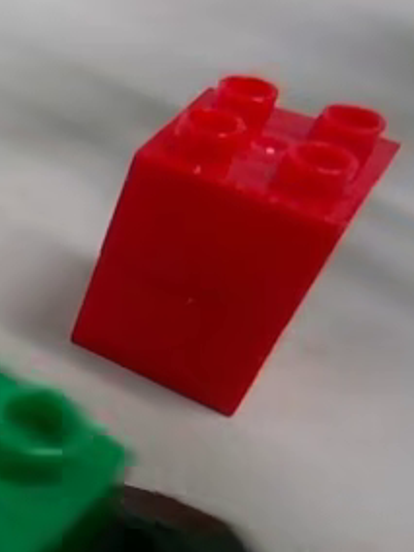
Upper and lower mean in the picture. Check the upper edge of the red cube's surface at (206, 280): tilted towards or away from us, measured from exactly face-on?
towards us
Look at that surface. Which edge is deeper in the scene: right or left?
the left edge
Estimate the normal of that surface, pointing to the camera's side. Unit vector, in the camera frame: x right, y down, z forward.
[-0.32, 0.42, -0.85]
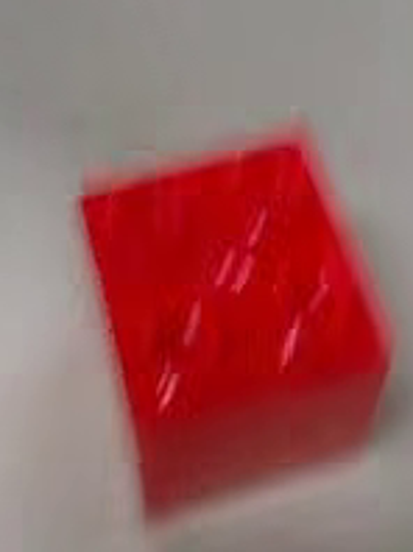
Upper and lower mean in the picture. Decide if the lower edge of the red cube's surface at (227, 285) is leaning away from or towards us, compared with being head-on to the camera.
towards us
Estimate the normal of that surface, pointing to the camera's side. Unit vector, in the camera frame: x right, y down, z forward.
[0.05, -0.38, -0.92]
